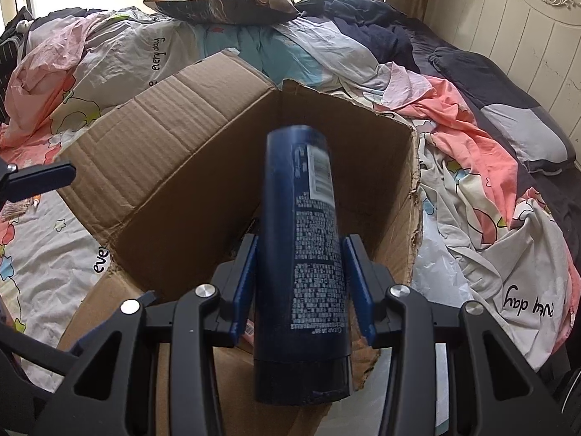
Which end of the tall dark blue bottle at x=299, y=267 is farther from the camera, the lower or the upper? The upper end
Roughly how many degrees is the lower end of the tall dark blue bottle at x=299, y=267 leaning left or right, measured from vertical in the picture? 2 deg right
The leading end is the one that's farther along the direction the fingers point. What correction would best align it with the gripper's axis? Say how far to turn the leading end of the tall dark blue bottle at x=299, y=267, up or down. Turn it 45 deg down
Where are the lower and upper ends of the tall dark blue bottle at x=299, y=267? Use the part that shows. x=305, y=404 and x=293, y=126
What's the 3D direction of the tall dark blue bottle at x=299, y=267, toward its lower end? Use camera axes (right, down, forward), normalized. [0.02, 0.93, -0.37]
